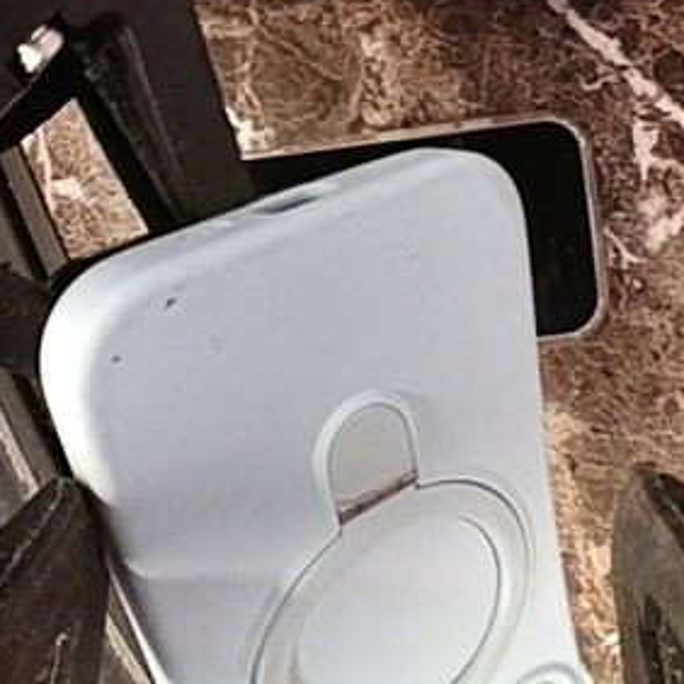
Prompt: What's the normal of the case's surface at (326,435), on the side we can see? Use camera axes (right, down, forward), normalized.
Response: x=0.56, y=0.27, z=-0.78

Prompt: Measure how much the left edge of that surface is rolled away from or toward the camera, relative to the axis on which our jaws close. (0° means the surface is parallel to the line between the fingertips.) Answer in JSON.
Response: {"direction": "toward", "degrees": 36}

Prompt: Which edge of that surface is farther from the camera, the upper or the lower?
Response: lower

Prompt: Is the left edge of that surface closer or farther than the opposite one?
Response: closer

